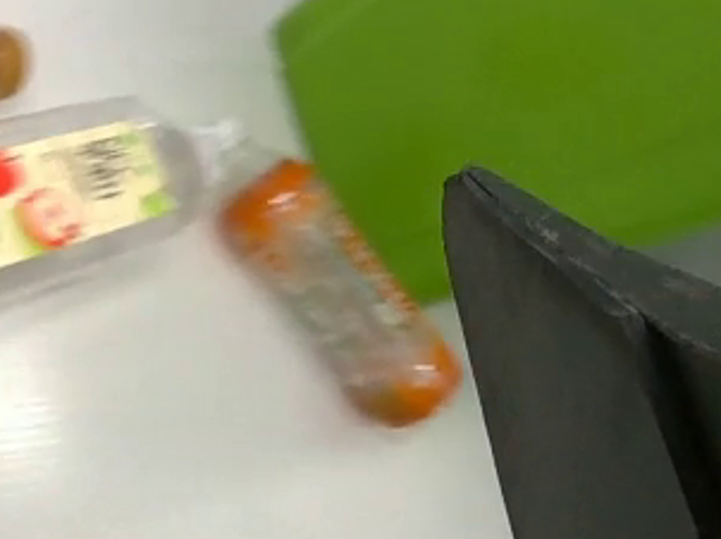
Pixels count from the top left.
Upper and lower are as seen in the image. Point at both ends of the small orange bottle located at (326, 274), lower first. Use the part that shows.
(432, 412) and (227, 144)
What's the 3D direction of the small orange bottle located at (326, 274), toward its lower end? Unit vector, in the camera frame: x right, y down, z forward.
[0.59, 0.77, 0.25]
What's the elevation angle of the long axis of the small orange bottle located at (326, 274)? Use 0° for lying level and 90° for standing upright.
1 degree
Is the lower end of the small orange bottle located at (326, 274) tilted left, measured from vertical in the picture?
No
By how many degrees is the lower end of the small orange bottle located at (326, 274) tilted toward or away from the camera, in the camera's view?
14 degrees away from the camera
